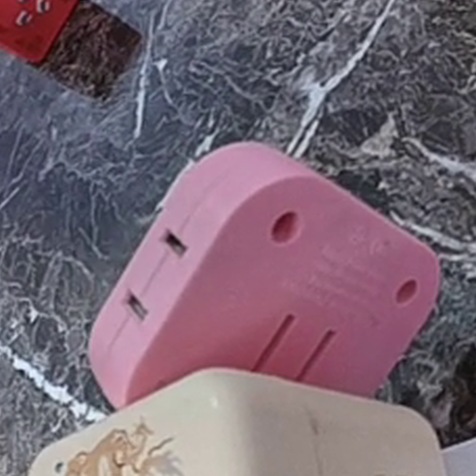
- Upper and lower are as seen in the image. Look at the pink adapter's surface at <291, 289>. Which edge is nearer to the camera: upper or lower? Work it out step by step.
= Normal (right, down, forward): [0.46, 0.37, -0.81]
Result: upper
